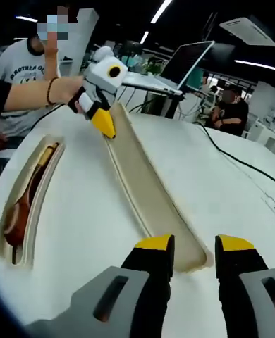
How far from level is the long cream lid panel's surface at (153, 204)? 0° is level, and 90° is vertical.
61°
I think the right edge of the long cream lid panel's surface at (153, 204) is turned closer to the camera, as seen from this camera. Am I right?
Yes
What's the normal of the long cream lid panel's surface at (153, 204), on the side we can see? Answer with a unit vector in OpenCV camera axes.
(-0.63, -0.18, -0.76)
